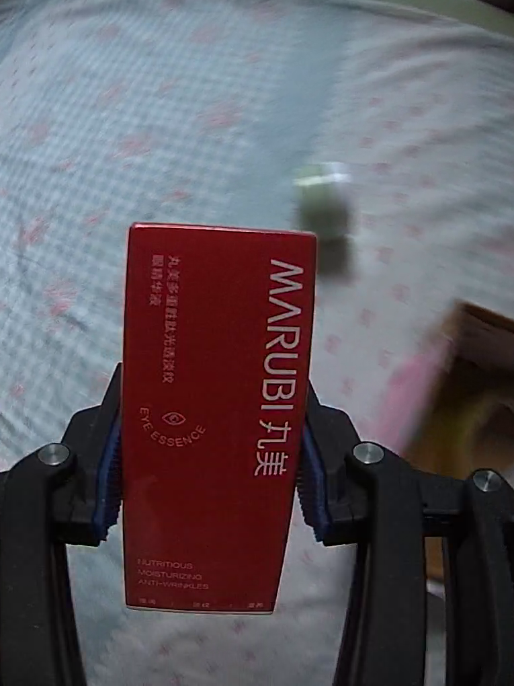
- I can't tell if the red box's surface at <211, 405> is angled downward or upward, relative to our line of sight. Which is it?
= down
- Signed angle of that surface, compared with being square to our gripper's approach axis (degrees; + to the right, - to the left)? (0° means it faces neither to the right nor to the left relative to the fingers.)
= -4
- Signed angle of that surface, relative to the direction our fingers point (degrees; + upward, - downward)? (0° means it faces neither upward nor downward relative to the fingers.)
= 18
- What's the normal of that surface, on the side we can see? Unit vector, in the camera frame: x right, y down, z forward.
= x=0.07, y=0.14, z=-0.99
